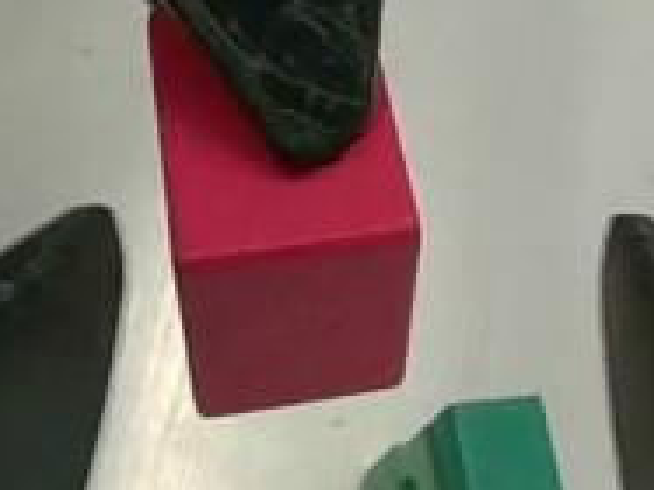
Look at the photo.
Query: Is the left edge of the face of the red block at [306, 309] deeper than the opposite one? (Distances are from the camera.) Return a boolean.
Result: false
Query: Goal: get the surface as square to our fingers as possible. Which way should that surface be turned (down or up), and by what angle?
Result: 0°
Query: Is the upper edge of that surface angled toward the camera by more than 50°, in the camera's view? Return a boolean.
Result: true
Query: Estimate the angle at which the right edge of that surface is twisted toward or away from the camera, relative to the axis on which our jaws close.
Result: away by 13°
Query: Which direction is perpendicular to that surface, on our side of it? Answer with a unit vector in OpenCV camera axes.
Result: x=0.18, y=0.82, z=-0.55
